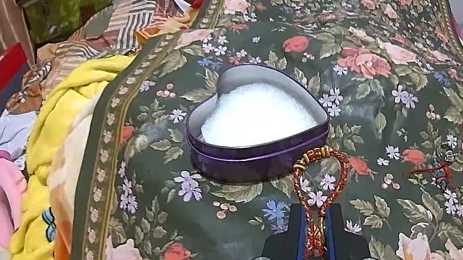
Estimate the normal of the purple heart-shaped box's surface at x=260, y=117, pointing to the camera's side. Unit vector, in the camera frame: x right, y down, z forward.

[-0.12, -0.69, -0.71]

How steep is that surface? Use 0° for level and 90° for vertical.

7 degrees

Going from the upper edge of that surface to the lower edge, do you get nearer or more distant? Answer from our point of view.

nearer

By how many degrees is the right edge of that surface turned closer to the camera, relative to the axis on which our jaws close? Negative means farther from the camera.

-6

